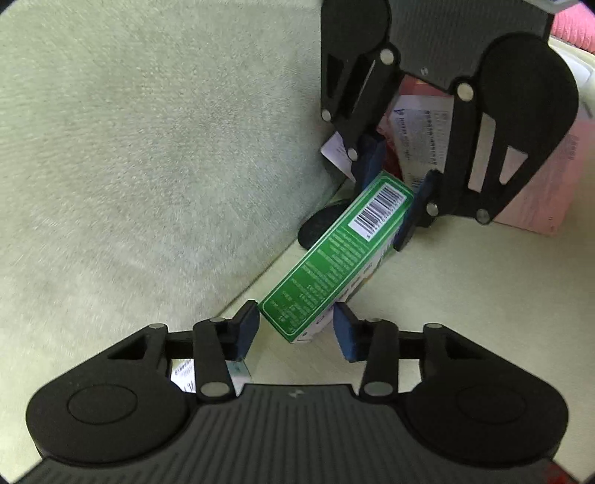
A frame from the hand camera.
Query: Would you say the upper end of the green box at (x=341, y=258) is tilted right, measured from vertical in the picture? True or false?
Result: True.
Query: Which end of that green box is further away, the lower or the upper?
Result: Upper.
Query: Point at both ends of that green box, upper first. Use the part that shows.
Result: (x=401, y=181) and (x=279, y=333)
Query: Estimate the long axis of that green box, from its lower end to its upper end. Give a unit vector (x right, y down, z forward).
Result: (0.64, -0.75, 0.16)
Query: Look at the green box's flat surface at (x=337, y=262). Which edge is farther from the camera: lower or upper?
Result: Upper.
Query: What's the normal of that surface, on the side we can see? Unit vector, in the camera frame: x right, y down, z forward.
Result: (-0.16, -0.36, -0.92)
